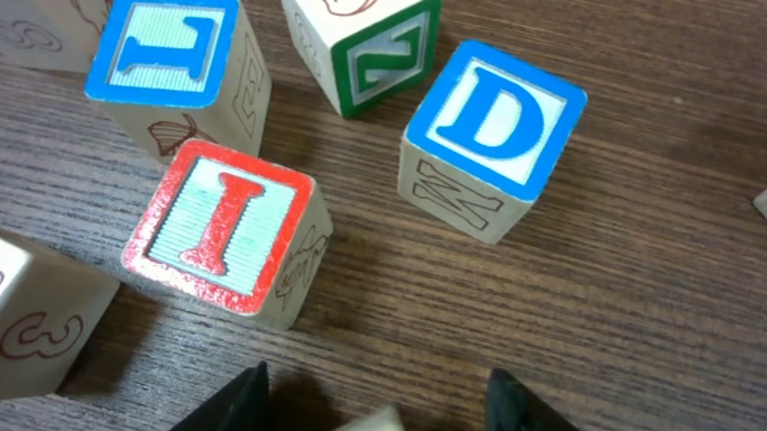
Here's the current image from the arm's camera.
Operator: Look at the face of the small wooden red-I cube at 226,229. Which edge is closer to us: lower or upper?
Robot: the lower edge
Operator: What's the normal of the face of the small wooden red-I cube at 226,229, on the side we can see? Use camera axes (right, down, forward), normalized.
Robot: [0.00, -0.37, -0.93]
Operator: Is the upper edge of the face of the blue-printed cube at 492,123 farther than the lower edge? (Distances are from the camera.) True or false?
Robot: true
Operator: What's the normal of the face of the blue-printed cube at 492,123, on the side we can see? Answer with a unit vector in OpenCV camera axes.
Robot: [-0.02, -0.32, -0.95]
